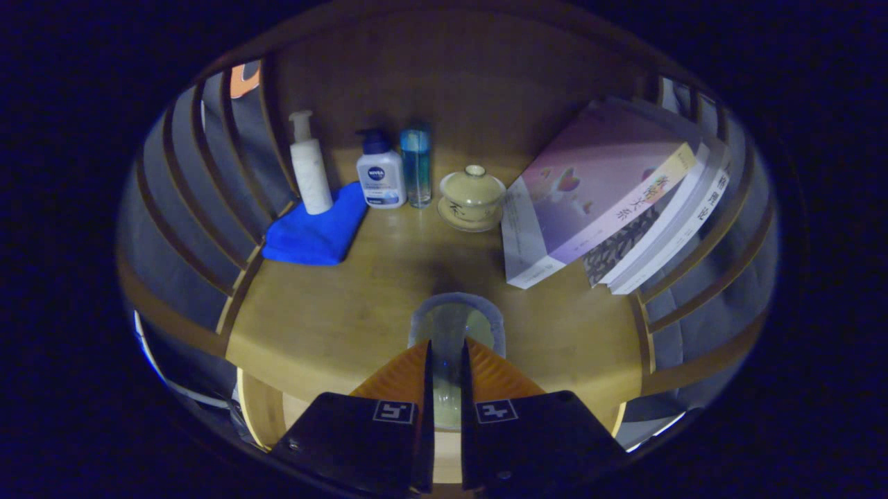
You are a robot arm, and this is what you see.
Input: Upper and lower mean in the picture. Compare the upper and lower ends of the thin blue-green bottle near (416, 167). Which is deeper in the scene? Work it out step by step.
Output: Ends: upper (414, 127); lower (420, 208)
Axis, lower to upper (right, down, forward): x=0.01, y=-0.58, z=-0.81
Result: lower
